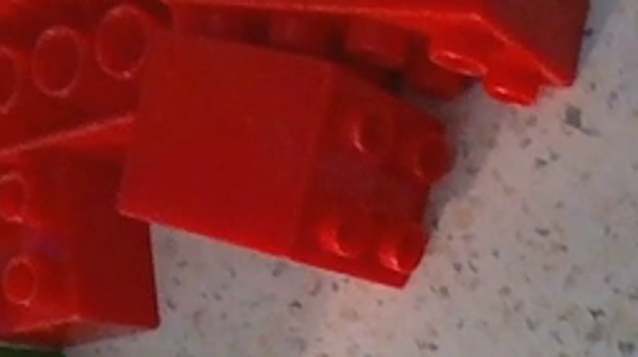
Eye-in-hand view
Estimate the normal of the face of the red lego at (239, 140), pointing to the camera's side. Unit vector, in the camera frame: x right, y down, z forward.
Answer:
[-0.61, -0.22, -0.76]
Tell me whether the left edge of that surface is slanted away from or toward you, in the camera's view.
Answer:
away
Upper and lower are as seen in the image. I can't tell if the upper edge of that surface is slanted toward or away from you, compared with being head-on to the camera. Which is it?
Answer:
away
